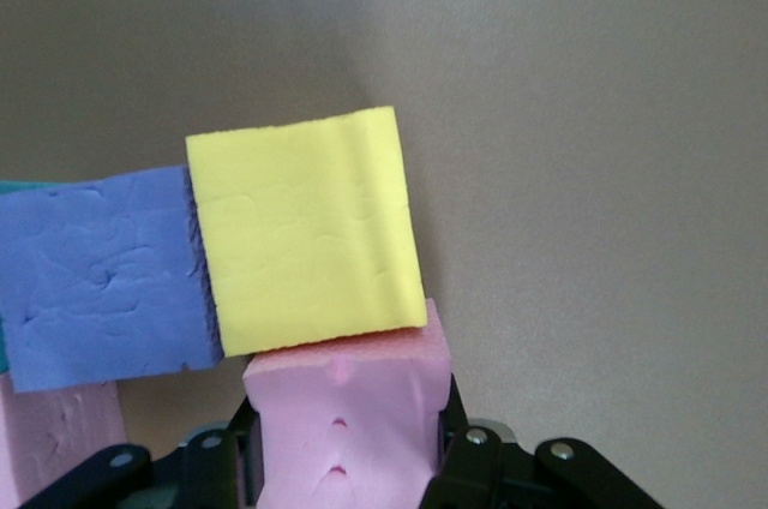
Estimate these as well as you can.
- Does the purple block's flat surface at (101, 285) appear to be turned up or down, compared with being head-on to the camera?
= down
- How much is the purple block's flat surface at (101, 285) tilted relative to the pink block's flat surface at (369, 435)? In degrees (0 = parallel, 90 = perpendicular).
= 1 degree
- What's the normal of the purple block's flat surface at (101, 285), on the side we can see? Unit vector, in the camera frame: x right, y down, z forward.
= x=-0.04, y=0.16, z=-0.99
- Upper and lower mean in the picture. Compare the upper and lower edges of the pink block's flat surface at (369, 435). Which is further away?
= lower
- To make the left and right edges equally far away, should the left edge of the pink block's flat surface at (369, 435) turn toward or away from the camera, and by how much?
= turn it 3 degrees toward the camera
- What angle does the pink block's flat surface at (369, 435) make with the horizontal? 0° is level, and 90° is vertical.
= 1 degree
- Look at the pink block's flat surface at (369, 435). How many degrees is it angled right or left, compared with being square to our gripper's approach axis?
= 2 degrees left
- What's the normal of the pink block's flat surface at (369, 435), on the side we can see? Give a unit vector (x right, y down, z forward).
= x=-0.02, y=0.16, z=-0.99
